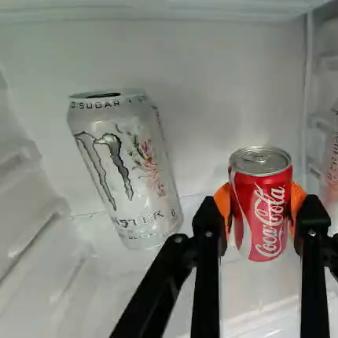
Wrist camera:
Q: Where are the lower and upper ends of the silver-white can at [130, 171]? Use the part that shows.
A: [157, 245] and [103, 91]
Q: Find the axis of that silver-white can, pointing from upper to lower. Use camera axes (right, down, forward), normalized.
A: (0.21, 0.88, 0.42)
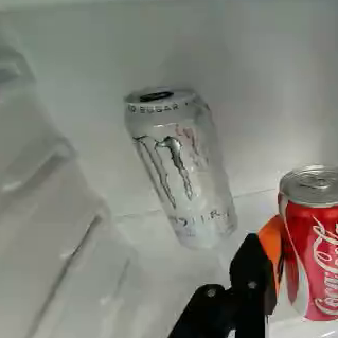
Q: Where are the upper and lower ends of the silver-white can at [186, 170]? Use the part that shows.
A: [159, 87] and [212, 245]
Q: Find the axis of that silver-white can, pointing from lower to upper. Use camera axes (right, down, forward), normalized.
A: (-0.27, -0.86, -0.42)
